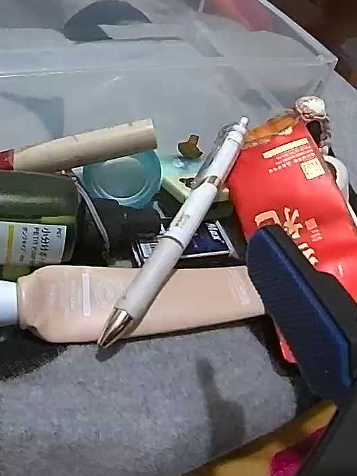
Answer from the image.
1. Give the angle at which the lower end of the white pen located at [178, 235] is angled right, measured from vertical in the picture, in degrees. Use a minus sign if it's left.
-32
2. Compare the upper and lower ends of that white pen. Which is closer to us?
Lower.
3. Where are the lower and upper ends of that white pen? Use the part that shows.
[103, 348] and [245, 117]
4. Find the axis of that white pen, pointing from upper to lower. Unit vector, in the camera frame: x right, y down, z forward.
[-0.44, 0.74, -0.51]
